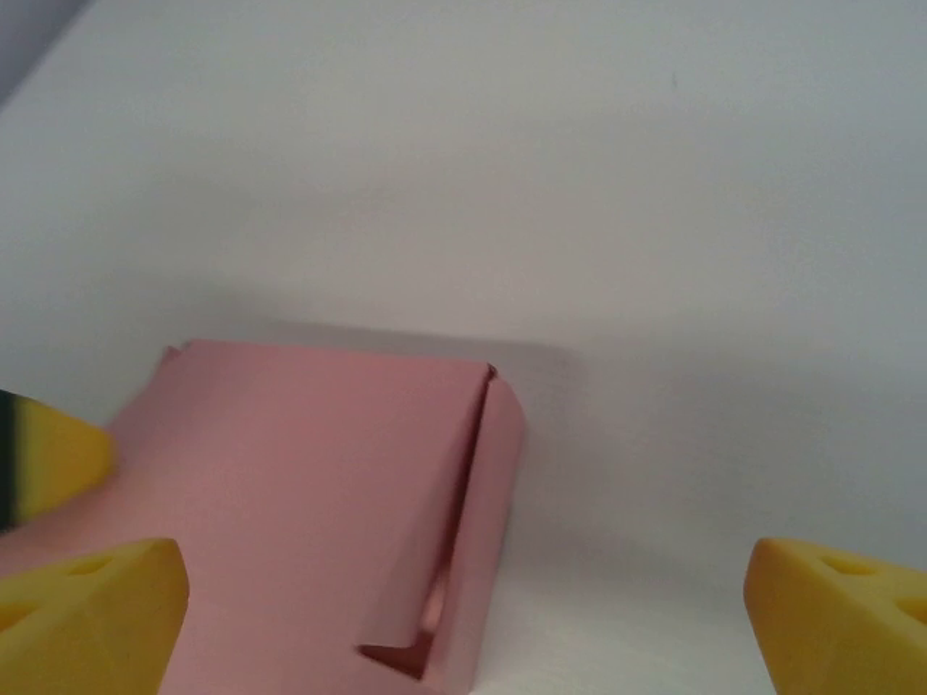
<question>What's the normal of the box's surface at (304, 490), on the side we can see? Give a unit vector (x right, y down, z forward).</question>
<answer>x=-0.27, y=-0.59, z=-0.76</answer>
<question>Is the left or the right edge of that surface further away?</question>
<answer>The left edge.</answer>
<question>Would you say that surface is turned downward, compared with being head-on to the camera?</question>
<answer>No.</answer>
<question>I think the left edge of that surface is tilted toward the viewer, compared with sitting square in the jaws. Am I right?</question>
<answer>No.</answer>
